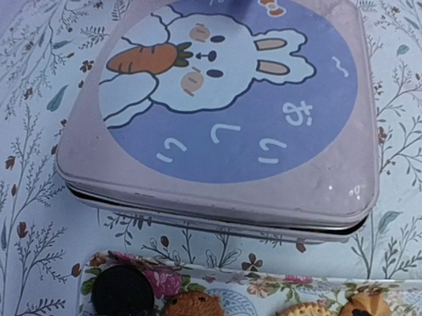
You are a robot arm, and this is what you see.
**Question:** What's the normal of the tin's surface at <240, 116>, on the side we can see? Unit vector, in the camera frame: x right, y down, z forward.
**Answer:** x=-0.11, y=-0.38, z=-0.92

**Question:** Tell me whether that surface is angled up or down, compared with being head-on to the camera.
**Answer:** up

